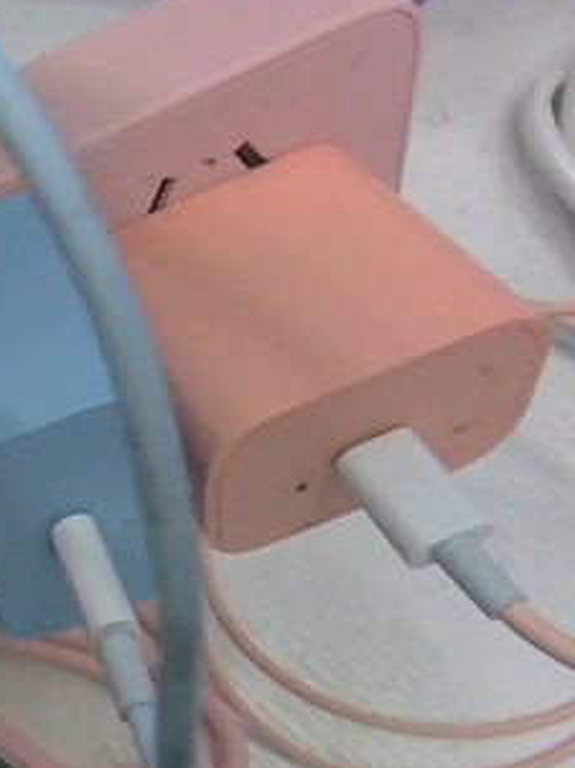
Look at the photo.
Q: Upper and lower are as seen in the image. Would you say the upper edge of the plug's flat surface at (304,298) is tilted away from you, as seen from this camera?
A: yep
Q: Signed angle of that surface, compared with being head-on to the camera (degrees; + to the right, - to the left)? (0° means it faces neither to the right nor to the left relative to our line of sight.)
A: 2
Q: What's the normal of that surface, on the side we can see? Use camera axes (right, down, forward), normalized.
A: [0.03, -0.67, -0.74]
